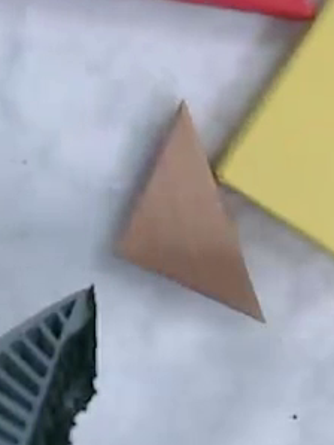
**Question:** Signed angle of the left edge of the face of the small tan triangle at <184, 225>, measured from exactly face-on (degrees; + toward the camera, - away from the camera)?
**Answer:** 5

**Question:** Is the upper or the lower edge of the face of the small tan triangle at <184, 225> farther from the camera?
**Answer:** The lower edge.

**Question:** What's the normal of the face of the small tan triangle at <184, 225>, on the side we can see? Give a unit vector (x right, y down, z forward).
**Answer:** (0.06, 0.14, -0.99)

